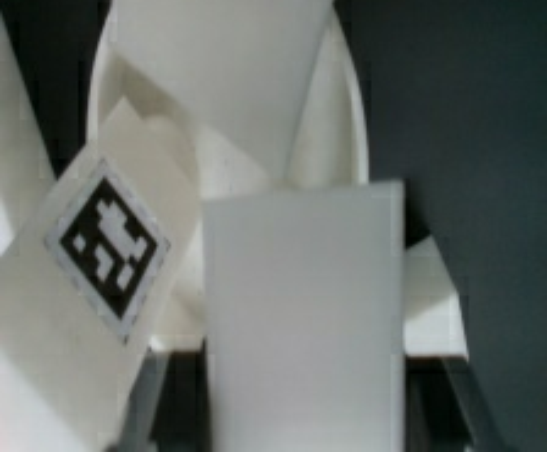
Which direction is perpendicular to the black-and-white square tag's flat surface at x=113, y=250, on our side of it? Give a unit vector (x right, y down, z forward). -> x=0.54, y=-0.56, z=-0.62
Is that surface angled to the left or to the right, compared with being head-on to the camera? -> Right.
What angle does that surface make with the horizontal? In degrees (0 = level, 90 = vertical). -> 72 degrees.
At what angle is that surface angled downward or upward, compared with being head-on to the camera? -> 34 degrees up.
